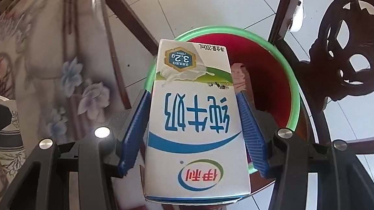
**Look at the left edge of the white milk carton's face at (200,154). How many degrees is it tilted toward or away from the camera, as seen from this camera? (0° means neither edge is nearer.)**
toward by 11 degrees

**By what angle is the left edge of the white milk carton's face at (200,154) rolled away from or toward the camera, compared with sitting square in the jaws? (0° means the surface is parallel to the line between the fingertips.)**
toward by 9 degrees

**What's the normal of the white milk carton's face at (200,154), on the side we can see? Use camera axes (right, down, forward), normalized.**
(0.13, -0.33, -0.93)

